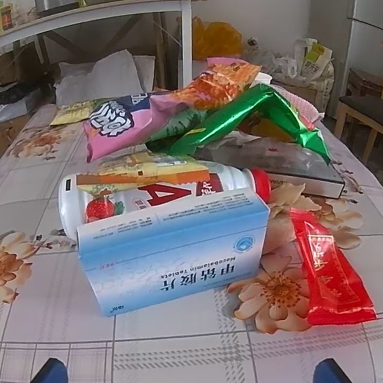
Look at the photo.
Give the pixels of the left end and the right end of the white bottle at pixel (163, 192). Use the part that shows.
(60, 219) and (268, 174)
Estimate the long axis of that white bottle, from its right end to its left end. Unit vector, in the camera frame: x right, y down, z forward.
[-0.95, 0.19, -0.26]
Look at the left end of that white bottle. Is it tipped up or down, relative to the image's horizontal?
Down.
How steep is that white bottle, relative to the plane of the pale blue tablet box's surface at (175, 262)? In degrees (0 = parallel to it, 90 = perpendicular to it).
0 degrees.
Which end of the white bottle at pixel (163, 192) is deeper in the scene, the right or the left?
Right.
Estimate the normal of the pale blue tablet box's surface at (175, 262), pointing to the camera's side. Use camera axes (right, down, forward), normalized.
[0.32, 0.51, -0.80]
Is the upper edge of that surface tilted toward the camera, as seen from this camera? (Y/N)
Y
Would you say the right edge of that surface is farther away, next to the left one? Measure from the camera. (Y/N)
Y
